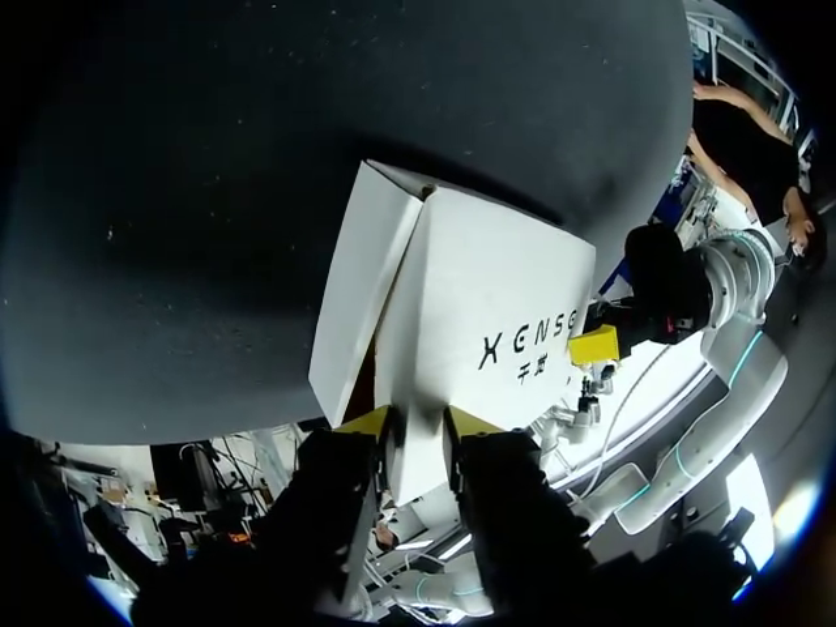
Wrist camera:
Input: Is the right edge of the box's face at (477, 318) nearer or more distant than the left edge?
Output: More distant
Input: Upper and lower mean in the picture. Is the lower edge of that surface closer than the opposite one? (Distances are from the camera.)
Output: No
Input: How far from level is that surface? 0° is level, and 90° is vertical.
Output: 28°
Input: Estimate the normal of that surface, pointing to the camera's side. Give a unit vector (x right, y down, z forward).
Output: [0.62, 0.27, -0.73]
